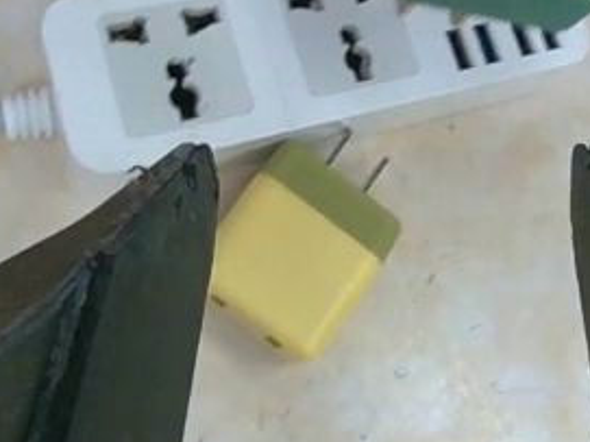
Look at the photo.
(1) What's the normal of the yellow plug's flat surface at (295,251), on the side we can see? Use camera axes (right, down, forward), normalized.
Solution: (0.24, -0.17, -0.96)
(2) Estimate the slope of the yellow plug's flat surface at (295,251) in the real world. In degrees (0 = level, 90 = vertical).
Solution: 1 degree
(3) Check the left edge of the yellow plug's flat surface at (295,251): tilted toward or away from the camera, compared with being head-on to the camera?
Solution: toward the camera
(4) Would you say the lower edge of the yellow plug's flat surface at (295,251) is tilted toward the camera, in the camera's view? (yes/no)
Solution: yes
